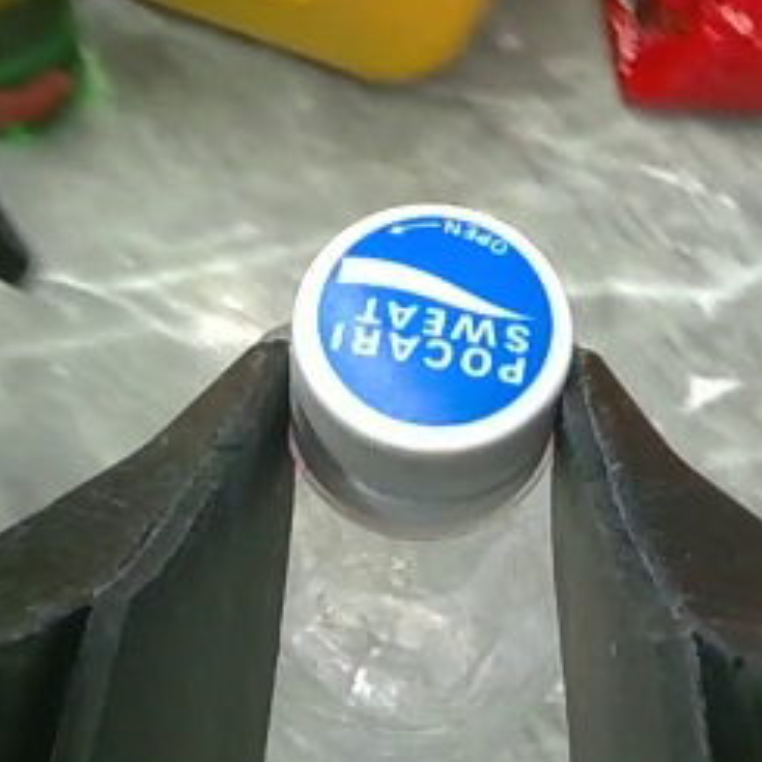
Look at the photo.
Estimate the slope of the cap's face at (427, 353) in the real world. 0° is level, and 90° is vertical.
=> 6°.
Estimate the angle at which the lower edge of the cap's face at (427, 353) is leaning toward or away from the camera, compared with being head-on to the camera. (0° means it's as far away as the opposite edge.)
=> Toward by 26°.
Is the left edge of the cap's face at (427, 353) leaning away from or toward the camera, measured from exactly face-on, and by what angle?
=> Toward by 7°.
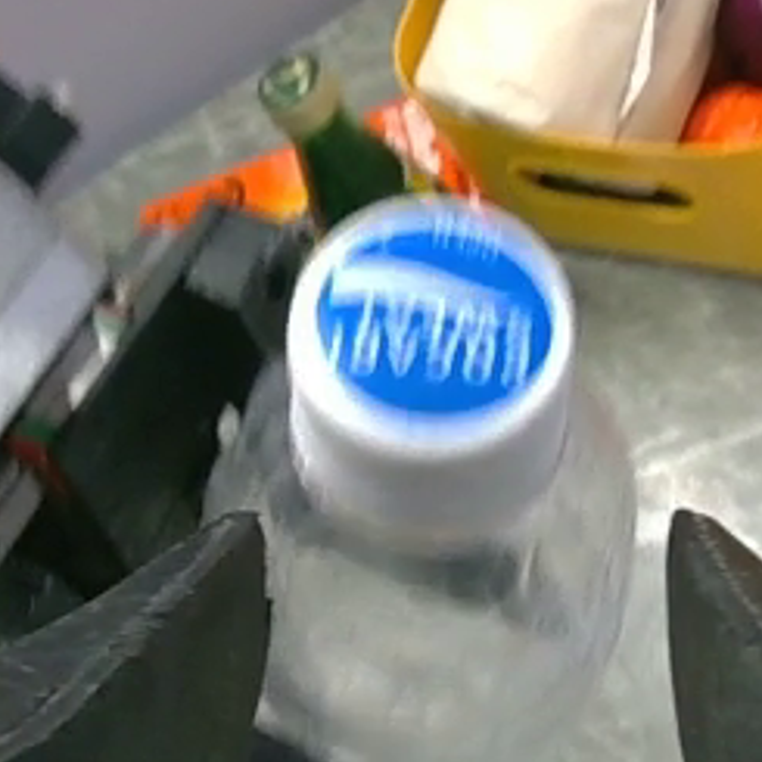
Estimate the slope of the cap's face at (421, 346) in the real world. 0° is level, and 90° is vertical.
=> 22°.
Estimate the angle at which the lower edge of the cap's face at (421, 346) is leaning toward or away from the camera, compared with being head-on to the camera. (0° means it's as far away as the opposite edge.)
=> Toward by 23°.
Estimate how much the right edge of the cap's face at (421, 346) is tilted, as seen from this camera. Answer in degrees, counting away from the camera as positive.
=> 0
